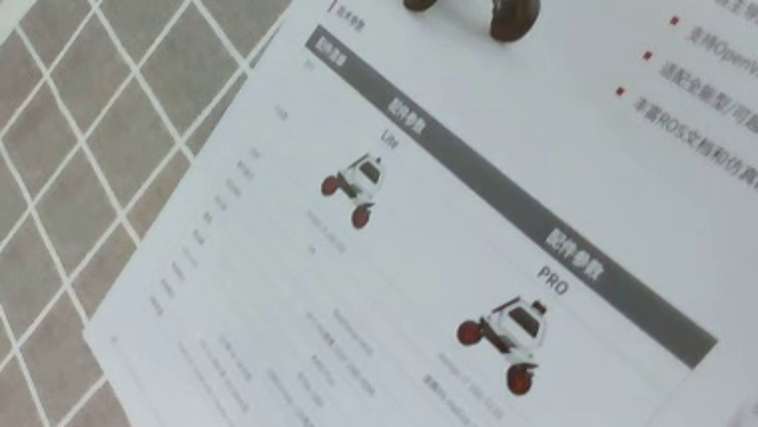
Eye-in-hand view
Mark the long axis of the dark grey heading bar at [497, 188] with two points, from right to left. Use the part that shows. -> [702, 358] and [311, 34]
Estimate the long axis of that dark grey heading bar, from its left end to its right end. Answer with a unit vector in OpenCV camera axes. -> x=0.56, y=0.55, z=-0.62
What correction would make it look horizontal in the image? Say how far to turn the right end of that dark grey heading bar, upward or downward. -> turn it up by 40°
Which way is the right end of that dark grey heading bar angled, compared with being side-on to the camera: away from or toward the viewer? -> toward
